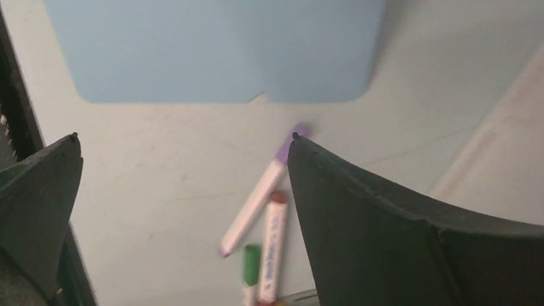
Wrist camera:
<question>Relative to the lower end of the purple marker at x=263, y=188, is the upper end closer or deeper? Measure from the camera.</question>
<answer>Closer.</answer>
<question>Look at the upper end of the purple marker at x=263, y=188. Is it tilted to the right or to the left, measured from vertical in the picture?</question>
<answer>To the right.</answer>
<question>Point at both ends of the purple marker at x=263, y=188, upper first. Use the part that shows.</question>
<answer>x=301, y=123 and x=223, y=256</answer>
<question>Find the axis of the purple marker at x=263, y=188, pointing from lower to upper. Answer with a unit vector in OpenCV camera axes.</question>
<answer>(0.49, -0.85, -0.18)</answer>
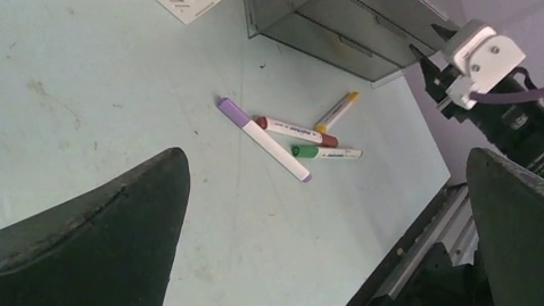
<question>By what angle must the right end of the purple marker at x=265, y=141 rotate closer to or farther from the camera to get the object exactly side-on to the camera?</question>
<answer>Turn it closer to the camera by 25 degrees.</answer>
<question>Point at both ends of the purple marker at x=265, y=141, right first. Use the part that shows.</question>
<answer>x=309, y=180 and x=220, y=101</answer>
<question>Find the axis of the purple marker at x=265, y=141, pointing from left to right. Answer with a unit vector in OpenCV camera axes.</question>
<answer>(0.67, 0.59, 0.44)</answer>
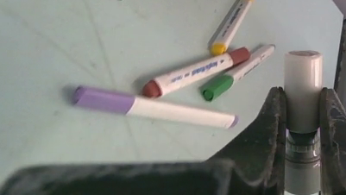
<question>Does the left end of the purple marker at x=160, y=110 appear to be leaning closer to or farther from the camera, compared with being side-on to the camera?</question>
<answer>Closer to the camera.</answer>
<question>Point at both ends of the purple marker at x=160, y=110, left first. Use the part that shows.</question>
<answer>x=73, y=95 and x=237, y=123</answer>
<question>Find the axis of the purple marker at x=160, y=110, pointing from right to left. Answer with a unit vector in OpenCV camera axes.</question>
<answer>(-0.79, -0.19, -0.58)</answer>
